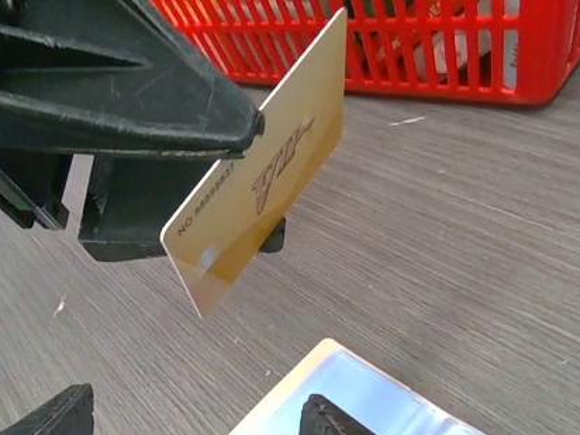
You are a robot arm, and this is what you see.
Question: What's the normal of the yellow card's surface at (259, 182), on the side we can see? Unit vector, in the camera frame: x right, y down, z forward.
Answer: x=0.84, y=0.41, z=-0.37

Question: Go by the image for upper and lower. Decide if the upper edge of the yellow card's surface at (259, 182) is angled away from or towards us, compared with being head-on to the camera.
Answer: towards

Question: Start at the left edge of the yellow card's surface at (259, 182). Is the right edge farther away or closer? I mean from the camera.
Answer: farther away

